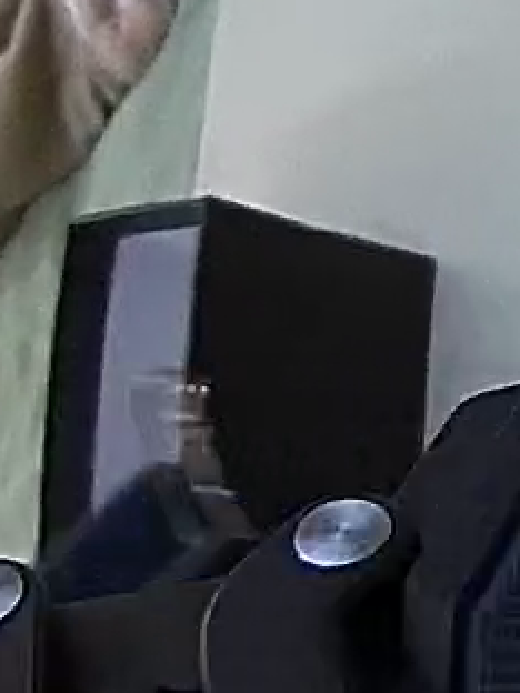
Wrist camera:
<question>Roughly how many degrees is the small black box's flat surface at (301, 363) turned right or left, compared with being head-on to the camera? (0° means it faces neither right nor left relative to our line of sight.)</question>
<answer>right by 27 degrees</answer>
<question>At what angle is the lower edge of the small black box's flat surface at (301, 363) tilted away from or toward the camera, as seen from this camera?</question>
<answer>0 degrees</answer>
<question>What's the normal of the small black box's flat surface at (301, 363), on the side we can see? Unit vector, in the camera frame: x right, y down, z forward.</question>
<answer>x=0.43, y=-0.01, z=-0.90</answer>
